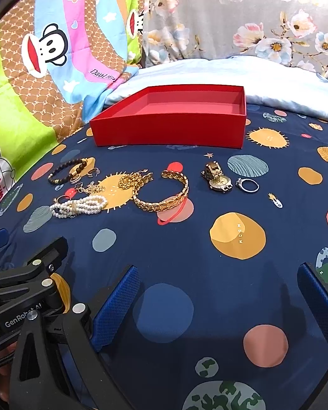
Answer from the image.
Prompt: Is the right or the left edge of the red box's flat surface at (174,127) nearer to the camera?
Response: The right edge.

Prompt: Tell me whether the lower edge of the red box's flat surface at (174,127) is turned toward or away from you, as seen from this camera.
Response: Away from me.

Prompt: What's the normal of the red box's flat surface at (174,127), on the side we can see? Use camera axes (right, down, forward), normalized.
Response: x=-0.28, y=0.71, z=-0.64

